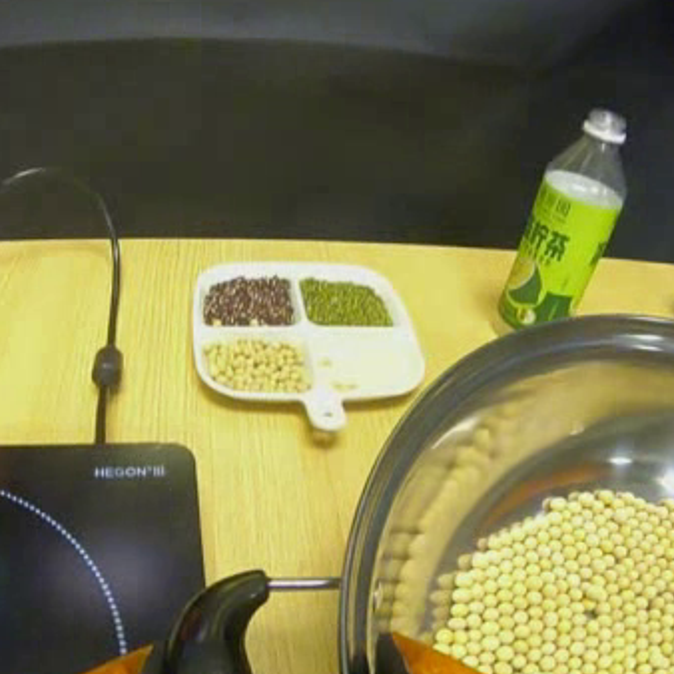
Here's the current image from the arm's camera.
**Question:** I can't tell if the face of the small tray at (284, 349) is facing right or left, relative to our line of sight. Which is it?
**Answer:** Right

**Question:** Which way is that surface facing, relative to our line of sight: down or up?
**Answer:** Up

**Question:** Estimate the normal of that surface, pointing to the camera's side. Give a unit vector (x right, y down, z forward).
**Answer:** x=0.15, y=-0.78, z=-0.61

